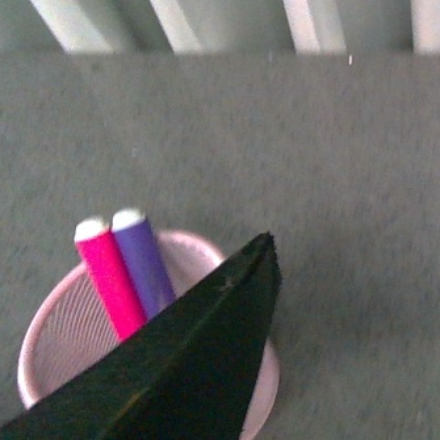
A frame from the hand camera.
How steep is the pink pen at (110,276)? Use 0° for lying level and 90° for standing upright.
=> 57°
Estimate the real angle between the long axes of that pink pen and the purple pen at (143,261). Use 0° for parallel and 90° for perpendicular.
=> 2°
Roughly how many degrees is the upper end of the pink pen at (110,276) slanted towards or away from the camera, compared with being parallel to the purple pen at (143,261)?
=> away by 1°
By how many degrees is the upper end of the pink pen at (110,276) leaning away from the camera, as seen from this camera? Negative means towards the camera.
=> -19
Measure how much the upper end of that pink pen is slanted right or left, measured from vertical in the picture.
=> left by 23°
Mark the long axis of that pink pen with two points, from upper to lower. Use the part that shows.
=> (85,219) and (134,334)
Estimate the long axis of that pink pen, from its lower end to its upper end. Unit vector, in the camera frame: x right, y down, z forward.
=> [-0.32, -0.90, -0.30]
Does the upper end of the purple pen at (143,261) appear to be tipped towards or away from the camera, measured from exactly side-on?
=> towards
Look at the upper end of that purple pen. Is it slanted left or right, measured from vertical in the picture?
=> left
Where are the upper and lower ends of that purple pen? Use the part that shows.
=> (124,209) and (162,313)
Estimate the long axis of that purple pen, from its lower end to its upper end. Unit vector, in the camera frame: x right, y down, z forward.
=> [-0.28, -0.90, -0.32]
